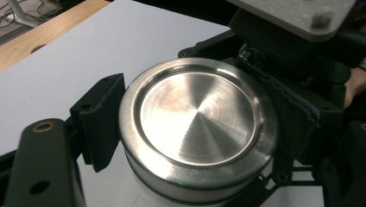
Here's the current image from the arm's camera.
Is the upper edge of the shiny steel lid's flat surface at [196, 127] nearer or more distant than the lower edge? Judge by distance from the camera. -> More distant.
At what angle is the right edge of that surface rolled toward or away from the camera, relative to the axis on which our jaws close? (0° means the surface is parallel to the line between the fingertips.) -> Away from the camera by 2°.
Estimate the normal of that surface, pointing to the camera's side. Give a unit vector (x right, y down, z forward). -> x=0.04, y=-0.58, z=-0.82
